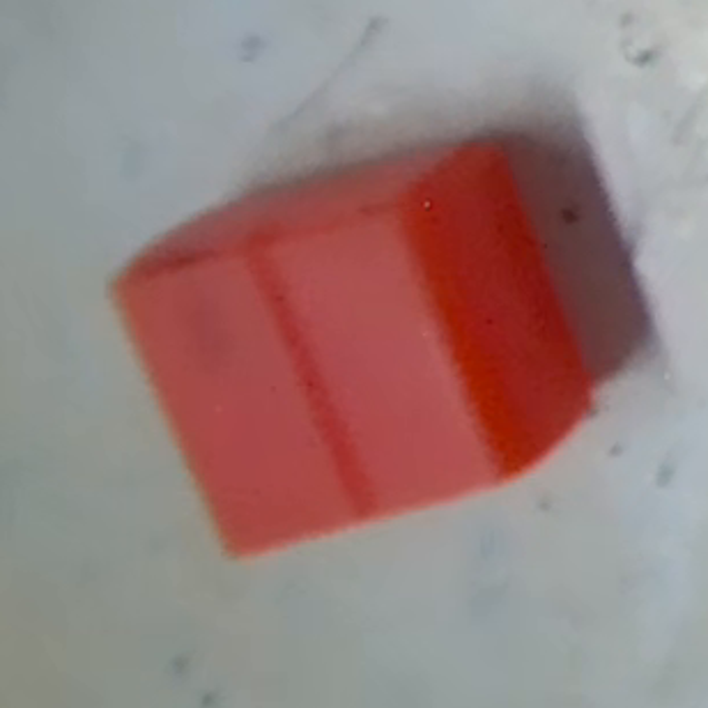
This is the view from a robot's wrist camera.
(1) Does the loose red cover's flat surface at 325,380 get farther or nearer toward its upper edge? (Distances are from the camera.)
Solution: nearer
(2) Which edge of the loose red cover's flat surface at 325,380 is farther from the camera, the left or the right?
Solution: left
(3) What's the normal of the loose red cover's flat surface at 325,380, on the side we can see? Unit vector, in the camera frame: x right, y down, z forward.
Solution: [-0.50, 0.43, -0.75]
